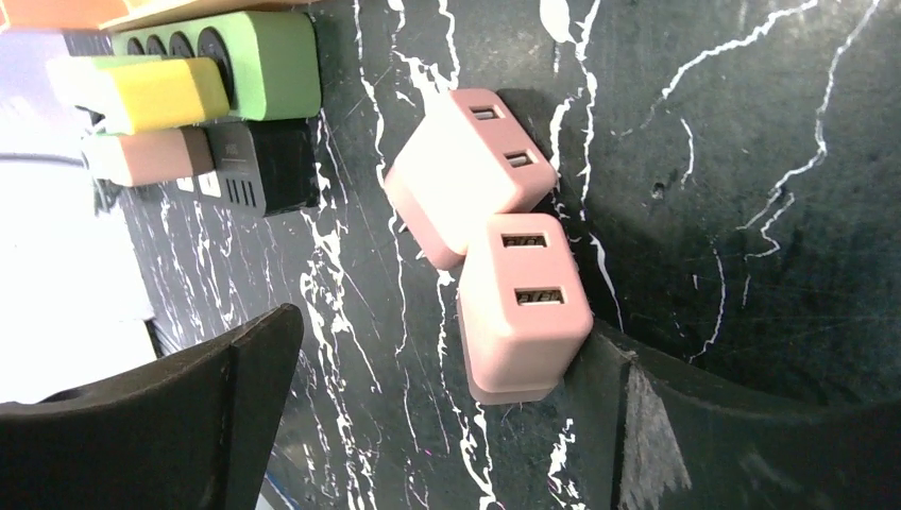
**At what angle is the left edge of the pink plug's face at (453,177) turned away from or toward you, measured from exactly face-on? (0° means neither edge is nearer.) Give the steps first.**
Normal (right, down, forward): x=-0.65, y=0.15, z=-0.75
Result: away from me by 40 degrees

